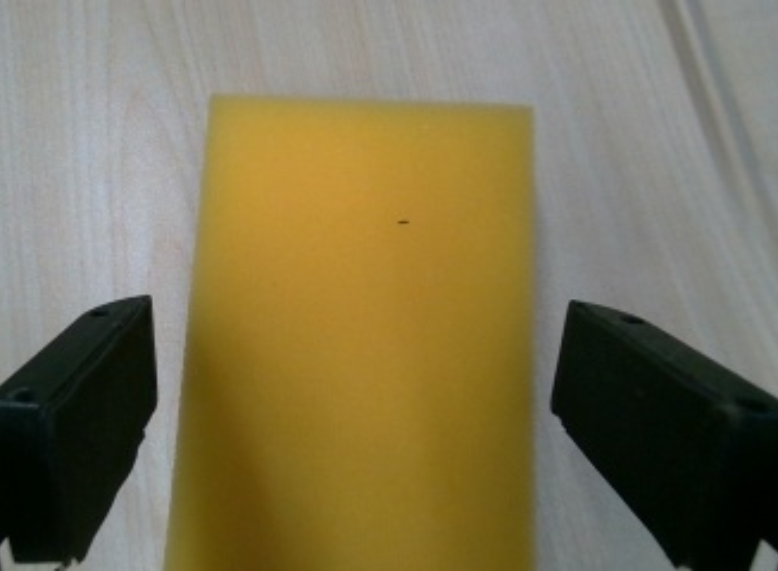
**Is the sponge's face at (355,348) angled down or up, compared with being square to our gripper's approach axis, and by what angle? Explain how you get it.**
Normal (right, down, forward): [0.11, -0.15, -0.98]
Fingers: [-0.16, -0.31, 0.94]
Result: 26 degrees up.

